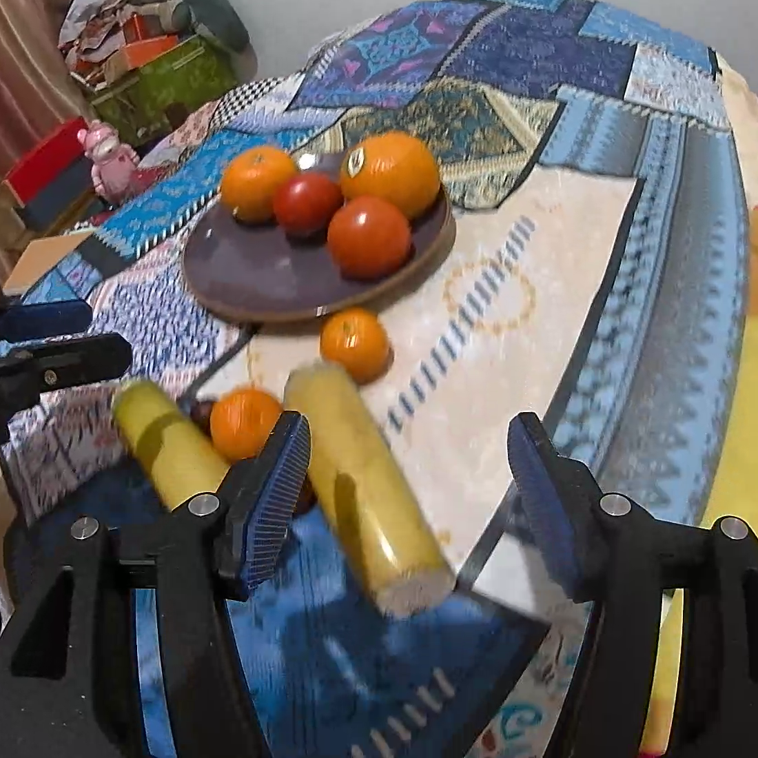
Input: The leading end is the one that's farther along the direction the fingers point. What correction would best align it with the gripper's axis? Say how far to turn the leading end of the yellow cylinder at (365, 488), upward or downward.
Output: turn it 32 degrees down
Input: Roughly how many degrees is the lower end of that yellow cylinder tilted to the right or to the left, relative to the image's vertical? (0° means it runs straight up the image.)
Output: 23 degrees right
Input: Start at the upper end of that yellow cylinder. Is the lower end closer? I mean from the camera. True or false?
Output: true
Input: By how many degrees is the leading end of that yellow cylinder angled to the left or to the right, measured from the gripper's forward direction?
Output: 27 degrees left
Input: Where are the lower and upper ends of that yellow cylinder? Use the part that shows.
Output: (422, 610) and (314, 361)
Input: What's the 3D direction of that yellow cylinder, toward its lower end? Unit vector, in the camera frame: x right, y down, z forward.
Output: x=0.37, y=0.75, z=-0.56
